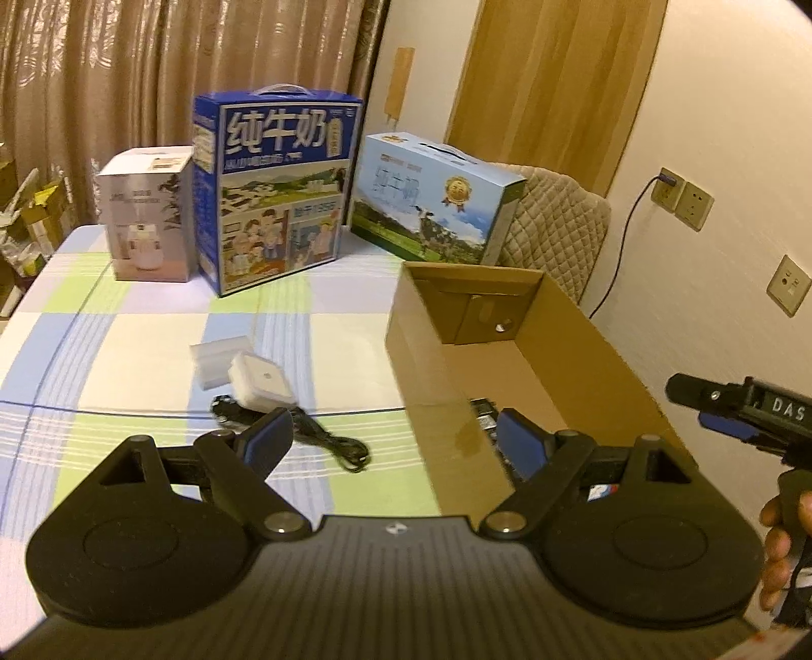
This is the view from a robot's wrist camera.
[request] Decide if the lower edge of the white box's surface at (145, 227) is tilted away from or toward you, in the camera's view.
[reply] Away
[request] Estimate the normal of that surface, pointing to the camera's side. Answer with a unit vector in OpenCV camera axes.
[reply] [0.22, 0.66, -0.72]
